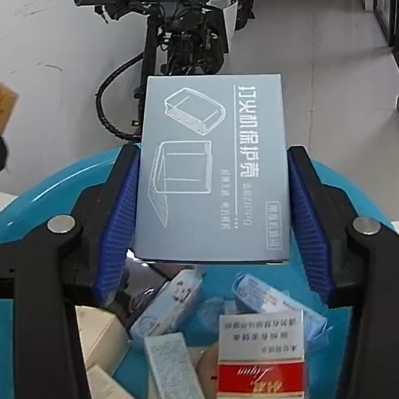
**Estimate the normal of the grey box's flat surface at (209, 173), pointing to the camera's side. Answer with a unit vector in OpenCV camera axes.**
x=-0.11, y=-0.19, z=-0.98

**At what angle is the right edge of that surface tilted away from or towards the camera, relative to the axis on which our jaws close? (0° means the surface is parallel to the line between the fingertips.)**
Towards by 5 degrees

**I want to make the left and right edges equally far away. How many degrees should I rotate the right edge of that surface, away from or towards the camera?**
Turn it away from the camera by 5 degrees

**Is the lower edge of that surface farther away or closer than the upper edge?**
Closer

